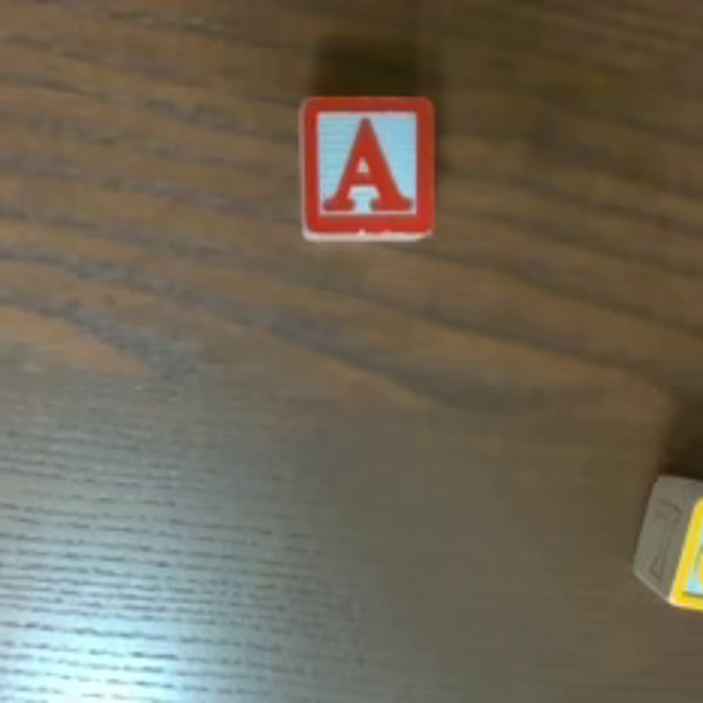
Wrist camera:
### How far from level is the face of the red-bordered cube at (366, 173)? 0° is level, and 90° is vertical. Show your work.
Normal (right, down, forward): x=0.04, y=0.07, z=-1.00
Up: x=0.06, y=0.06, z=-1.00
Result: 1°

